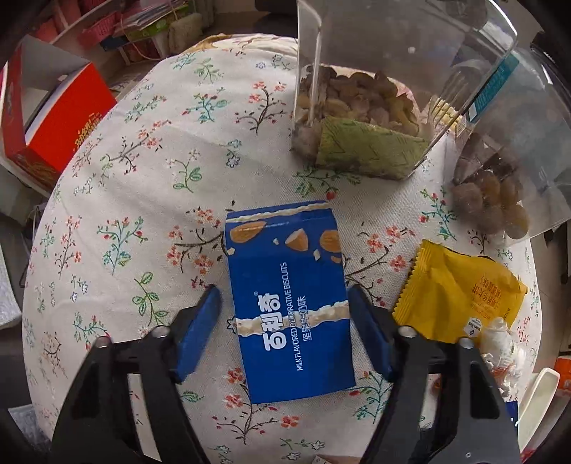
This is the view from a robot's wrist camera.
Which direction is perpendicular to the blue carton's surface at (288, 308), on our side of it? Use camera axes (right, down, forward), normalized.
(-0.01, -0.19, -0.98)
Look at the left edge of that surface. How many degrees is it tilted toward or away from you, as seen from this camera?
0°
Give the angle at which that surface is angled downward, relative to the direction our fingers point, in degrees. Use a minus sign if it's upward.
-25
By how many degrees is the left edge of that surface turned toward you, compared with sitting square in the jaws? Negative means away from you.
-1
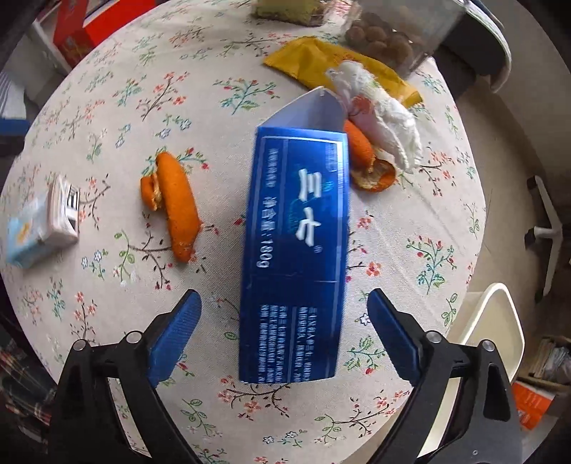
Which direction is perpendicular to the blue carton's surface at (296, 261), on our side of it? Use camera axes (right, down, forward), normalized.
(0.06, -0.08, -0.99)
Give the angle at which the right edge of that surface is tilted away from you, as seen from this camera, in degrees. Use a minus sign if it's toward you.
6
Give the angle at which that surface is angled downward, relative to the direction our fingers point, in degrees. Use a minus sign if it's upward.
-19
